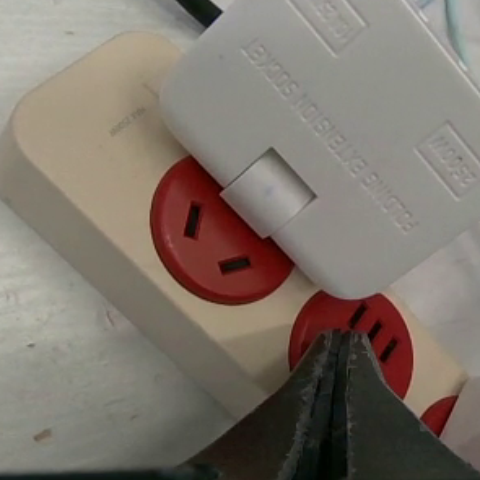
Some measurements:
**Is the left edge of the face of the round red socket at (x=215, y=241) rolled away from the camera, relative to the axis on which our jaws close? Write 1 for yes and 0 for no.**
0

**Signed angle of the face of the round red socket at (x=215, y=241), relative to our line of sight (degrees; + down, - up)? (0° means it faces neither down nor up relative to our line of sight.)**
-14

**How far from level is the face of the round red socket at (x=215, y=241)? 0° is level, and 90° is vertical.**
1°

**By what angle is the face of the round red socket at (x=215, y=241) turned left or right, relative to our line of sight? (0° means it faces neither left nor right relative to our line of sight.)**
22° right

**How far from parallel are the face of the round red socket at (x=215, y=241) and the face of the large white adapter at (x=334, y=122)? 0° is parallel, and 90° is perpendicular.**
54°

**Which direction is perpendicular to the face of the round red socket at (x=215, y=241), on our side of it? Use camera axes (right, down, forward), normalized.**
(0.40, -0.22, -0.89)

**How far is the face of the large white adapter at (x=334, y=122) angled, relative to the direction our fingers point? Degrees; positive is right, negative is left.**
-7

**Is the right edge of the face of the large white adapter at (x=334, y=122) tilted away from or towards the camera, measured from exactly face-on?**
towards the camera

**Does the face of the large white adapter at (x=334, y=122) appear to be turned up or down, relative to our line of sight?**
down

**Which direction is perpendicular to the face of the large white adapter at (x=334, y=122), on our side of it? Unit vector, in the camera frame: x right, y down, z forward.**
(-0.30, 0.36, -0.89)

